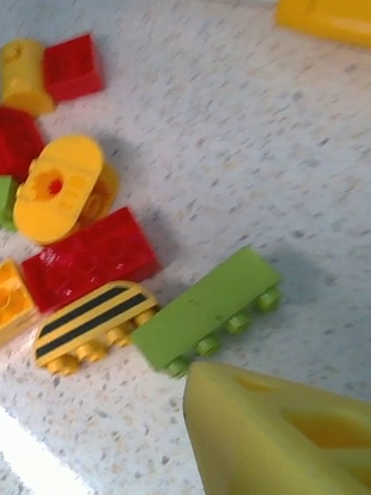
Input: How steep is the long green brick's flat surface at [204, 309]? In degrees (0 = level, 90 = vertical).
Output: 2°
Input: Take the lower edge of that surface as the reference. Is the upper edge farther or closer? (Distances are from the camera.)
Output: farther
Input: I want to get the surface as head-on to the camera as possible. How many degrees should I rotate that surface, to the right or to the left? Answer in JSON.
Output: {"turn": "right", "degrees": 5}
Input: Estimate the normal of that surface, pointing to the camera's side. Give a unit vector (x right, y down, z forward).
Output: [-0.12, -0.27, -0.96]
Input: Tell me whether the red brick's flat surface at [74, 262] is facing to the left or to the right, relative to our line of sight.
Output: left
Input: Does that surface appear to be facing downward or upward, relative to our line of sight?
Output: up
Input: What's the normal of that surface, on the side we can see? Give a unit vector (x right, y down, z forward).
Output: [-0.11, -0.23, -0.97]
